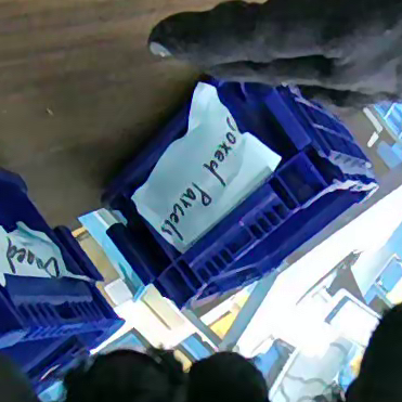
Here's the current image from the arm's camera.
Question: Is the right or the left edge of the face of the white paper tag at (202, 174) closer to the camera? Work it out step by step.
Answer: Normal (right, down, forward): [-0.38, 0.18, -0.91]
Result: right

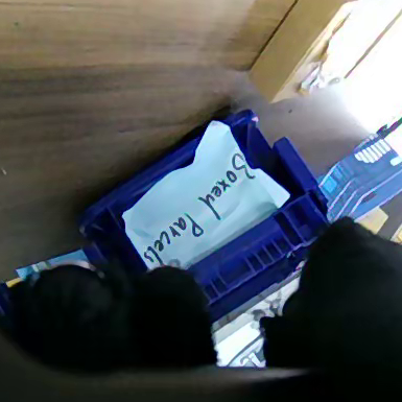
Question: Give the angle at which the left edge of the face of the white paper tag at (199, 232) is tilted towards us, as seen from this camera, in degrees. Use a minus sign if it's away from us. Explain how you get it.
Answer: Normal (right, down, forward): [-0.01, -0.21, -0.98]
Result: -1

